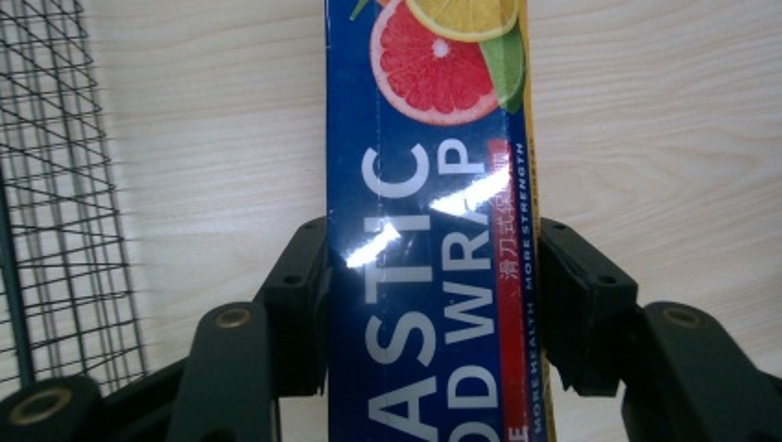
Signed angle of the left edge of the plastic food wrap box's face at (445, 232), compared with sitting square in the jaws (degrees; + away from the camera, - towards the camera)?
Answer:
1
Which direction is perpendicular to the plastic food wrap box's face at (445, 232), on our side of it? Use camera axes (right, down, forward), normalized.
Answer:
(-0.01, -0.14, -0.99)
